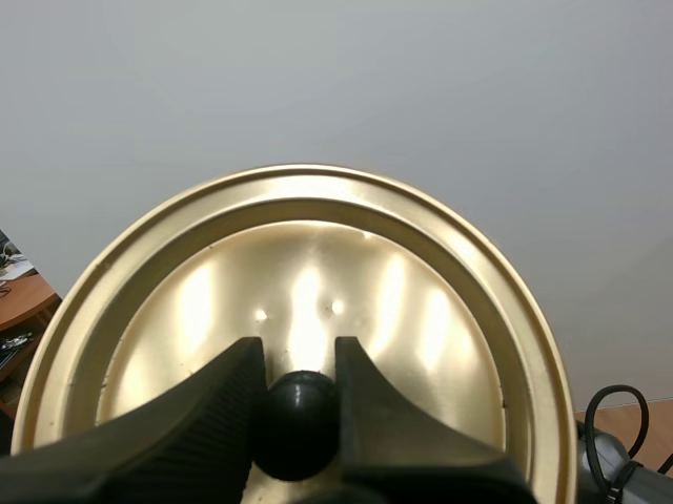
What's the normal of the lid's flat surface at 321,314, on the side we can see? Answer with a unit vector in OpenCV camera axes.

x=-0.03, y=-0.30, z=-0.95

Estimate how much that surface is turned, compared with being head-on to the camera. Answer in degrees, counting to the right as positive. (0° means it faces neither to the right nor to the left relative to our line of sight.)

-4

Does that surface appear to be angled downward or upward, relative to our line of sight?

up

